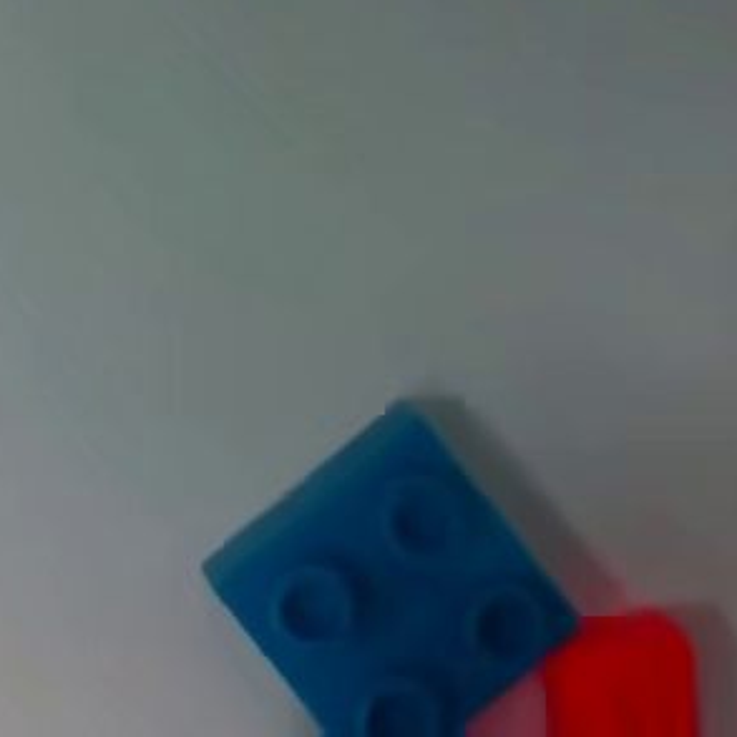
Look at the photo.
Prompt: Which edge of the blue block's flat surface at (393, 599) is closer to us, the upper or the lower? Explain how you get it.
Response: Normal (right, down, forward): (0.29, 0.10, -0.95)
Result: Upper.

